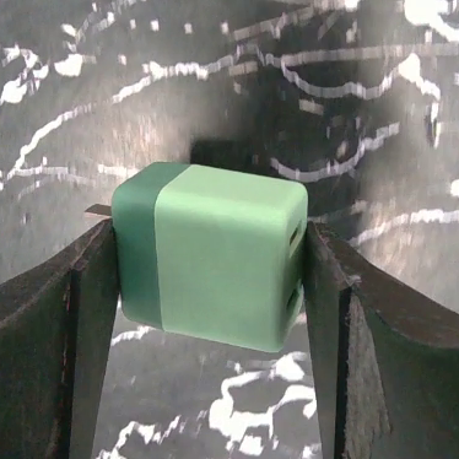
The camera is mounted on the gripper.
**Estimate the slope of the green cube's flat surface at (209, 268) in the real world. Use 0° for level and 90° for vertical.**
12 deg

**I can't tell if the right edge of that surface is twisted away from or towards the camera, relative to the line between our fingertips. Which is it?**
towards

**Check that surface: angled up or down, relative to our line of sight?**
down

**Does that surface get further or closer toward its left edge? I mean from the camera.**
further

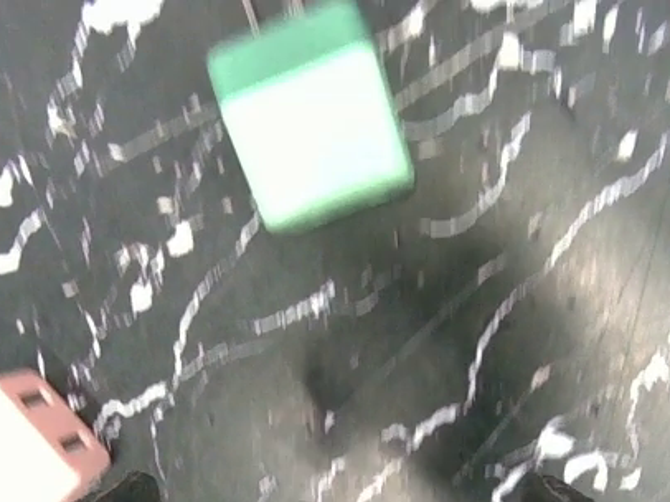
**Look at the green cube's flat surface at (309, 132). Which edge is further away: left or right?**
left

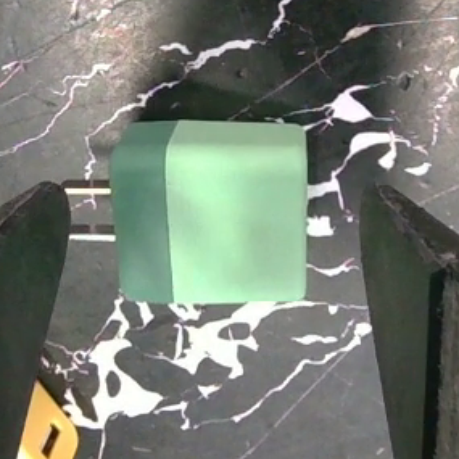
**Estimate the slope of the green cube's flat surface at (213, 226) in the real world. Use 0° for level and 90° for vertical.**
6 deg

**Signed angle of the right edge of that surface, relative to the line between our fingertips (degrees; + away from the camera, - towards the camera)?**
-3

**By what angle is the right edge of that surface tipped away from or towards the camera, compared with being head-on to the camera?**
towards by 5 deg

